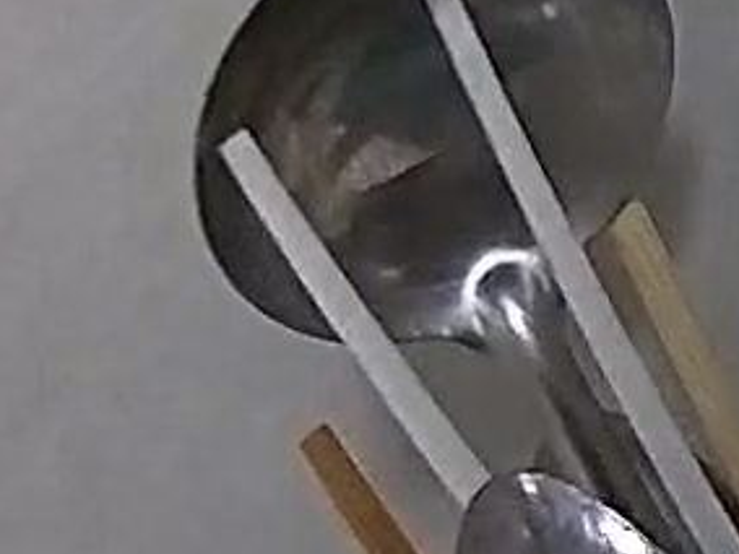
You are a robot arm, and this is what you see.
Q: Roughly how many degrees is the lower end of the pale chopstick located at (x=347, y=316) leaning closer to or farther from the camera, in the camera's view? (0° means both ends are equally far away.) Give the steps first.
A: Ends: lower (x=476, y=495); upper (x=228, y=132)
Axis, upper to lower (right, down, forward): (0.58, 0.81, 0.10)
Result: 6° farther from the camera
